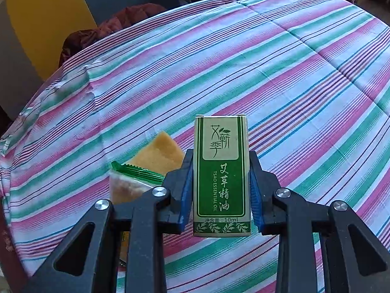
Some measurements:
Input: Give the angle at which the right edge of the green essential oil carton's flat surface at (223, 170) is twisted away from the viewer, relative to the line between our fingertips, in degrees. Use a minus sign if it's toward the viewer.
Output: -2
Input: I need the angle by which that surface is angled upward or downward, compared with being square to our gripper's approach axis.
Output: 44° up
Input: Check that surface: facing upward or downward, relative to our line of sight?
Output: up
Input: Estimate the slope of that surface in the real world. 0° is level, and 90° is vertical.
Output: 8°
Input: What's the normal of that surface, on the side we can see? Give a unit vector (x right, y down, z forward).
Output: [-0.16, -0.29, -0.94]
